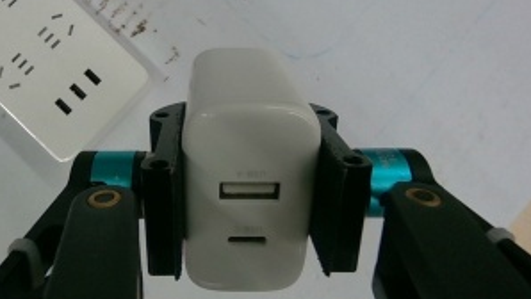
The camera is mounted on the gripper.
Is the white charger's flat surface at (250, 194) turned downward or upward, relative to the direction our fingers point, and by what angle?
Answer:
1 degree down.
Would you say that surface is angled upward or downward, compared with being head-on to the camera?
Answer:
Down.
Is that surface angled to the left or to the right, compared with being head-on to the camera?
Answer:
Right.
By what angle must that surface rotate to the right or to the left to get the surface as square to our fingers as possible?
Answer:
Turn it 1 degree left.
